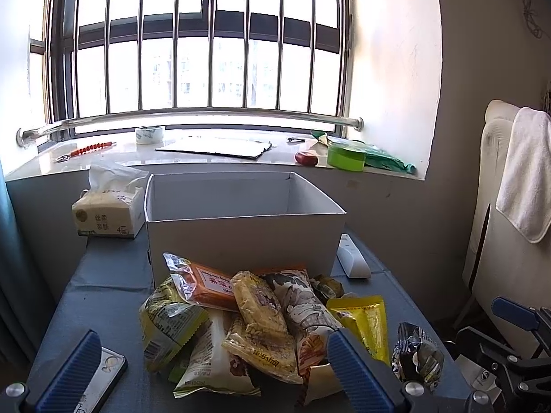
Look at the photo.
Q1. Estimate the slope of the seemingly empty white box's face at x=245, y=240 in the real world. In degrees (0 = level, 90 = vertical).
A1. 90 deg

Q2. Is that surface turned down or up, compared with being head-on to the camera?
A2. Down

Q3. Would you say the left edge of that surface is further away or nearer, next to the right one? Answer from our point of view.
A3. Nearer

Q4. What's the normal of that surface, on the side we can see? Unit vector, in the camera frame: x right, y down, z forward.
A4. x=0.33, y=0.40, z=-0.85

